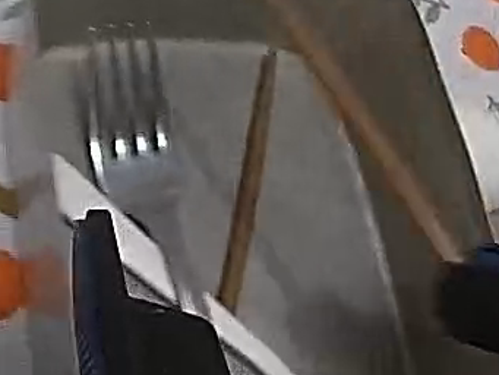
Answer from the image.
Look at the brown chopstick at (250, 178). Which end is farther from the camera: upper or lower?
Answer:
Upper.
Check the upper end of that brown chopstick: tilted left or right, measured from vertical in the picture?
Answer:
Right.
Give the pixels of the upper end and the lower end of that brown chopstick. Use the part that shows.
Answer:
(270, 47) and (226, 309)
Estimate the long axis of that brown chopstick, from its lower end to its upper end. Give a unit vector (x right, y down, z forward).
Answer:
(0.14, -0.87, 0.47)
